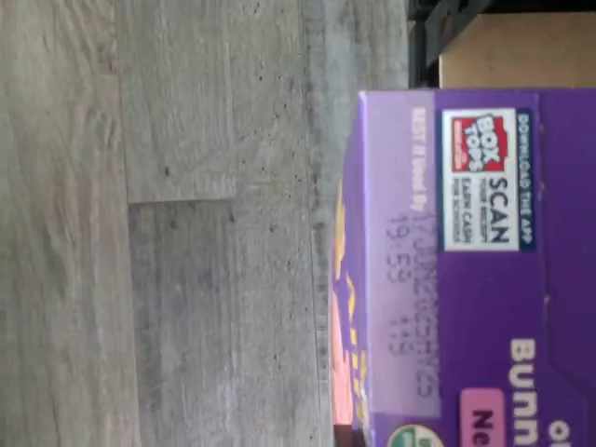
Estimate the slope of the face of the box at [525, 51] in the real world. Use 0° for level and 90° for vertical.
2°
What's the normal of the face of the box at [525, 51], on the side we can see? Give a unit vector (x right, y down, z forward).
x=0.00, y=-0.02, z=-1.00
